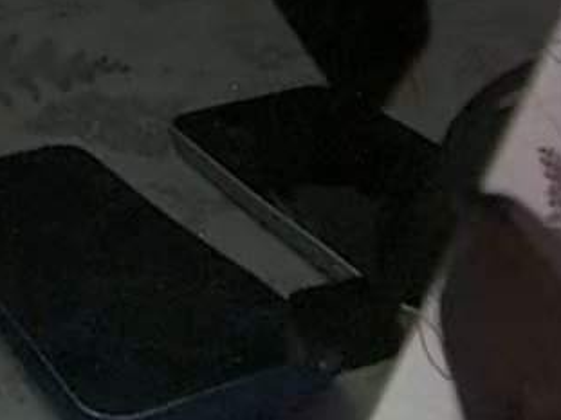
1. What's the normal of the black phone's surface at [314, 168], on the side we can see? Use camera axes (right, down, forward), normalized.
[0.24, 0.86, -0.45]
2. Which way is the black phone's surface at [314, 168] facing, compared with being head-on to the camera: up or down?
Down.
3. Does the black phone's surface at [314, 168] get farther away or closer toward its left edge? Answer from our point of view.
Closer.
